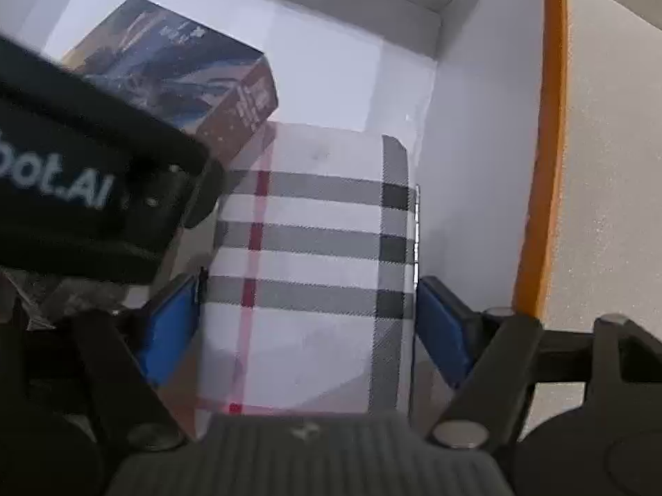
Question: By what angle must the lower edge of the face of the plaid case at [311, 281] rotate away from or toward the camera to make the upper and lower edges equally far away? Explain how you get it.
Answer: Normal (right, down, forward): [0.08, -0.19, -0.98]
Result: Turn it away from the camera by 7°.

